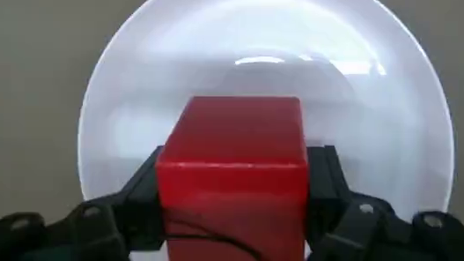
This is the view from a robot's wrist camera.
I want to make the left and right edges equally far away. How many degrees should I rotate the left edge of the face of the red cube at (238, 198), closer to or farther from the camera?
Turn it 6 degrees closer to the camera.
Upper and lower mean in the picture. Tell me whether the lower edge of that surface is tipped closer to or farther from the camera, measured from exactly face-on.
Farther from the camera.
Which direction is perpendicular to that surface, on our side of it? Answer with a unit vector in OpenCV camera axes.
[-0.10, 0.47, -0.88]
